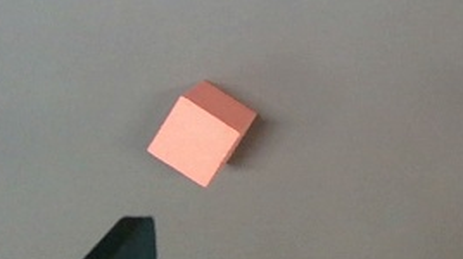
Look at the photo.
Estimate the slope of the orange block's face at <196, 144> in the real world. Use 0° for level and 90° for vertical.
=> 0°
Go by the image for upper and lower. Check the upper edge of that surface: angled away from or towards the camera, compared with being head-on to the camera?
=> towards the camera
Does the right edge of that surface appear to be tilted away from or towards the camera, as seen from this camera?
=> towards the camera
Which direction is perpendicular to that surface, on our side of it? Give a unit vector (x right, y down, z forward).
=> [-0.25, 0.29, -0.92]
